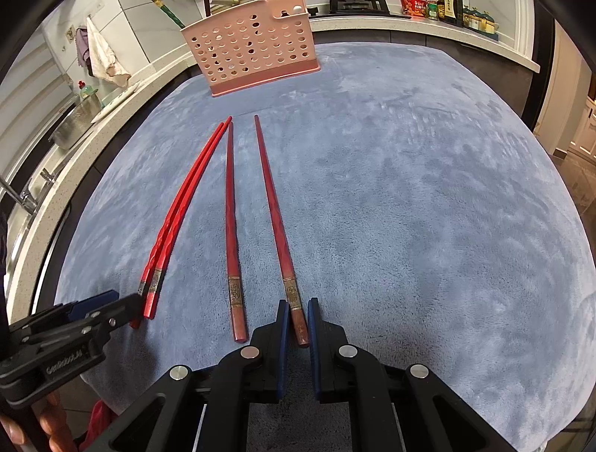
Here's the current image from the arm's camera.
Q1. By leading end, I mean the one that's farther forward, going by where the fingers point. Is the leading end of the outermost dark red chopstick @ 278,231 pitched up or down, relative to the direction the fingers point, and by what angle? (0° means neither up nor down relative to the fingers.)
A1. up by 44 deg

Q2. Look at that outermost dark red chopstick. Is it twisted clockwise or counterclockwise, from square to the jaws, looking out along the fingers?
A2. counterclockwise

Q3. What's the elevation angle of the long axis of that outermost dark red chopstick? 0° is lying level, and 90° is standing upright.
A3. 1 deg

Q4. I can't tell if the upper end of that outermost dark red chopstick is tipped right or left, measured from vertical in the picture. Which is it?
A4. left

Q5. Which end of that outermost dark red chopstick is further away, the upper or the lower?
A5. the upper end

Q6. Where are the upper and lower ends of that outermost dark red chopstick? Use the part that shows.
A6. 255,115 and 305,347

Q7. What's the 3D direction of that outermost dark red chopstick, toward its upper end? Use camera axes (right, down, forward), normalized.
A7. [-0.21, -0.78, 0.59]

